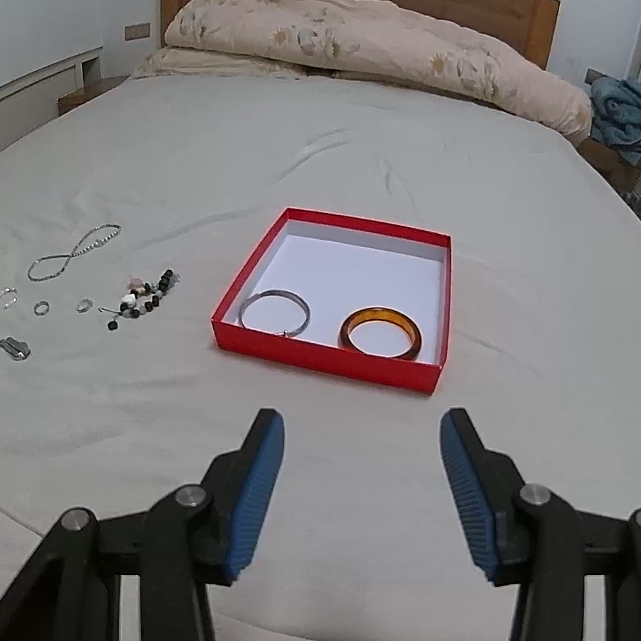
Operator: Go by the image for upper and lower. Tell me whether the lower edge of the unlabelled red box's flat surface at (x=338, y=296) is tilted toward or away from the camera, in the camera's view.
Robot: Toward the camera
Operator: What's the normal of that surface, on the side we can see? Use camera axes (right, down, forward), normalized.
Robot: (0.01, -0.71, -0.71)
